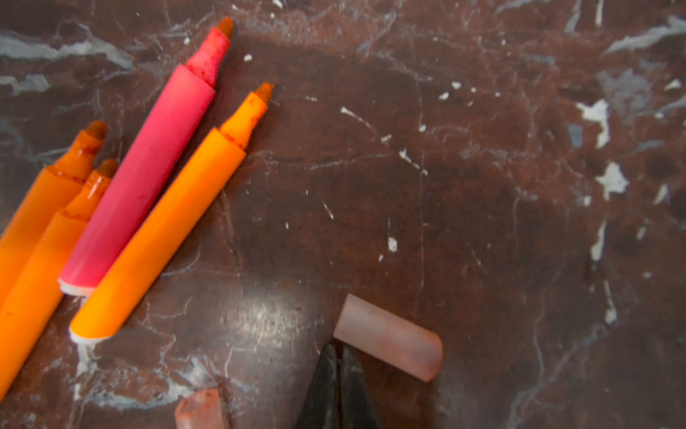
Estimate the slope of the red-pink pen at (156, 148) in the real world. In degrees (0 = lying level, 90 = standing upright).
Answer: 1 degree
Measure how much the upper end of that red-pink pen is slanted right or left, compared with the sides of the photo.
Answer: 30 degrees right
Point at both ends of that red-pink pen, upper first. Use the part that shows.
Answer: (232, 21) and (71, 294)
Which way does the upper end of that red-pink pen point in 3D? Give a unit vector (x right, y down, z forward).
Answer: [0.54, -0.84, 0.02]
